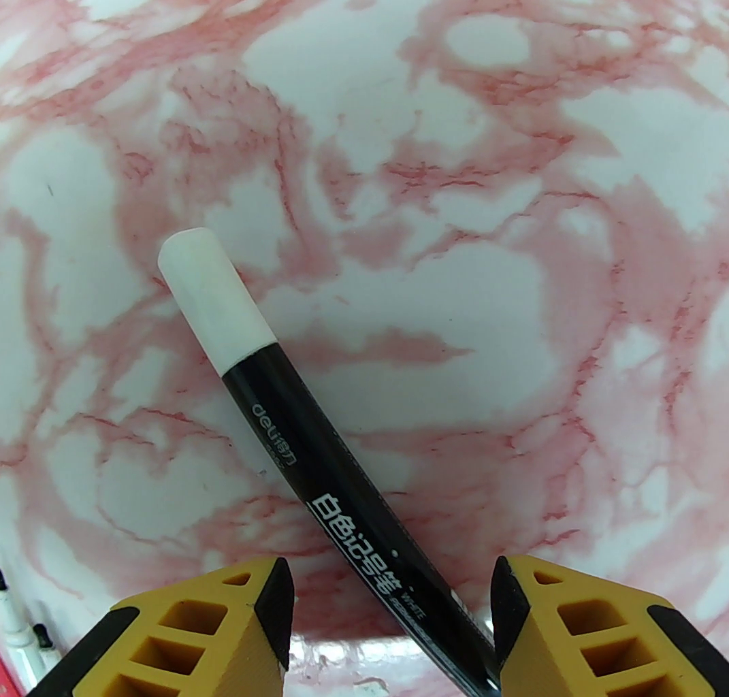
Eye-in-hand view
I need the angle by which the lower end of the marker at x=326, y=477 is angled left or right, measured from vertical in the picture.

36 degrees right

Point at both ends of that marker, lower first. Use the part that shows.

x=503, y=693 and x=175, y=234

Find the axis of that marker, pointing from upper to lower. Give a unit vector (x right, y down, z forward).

[0.56, 0.83, -0.07]

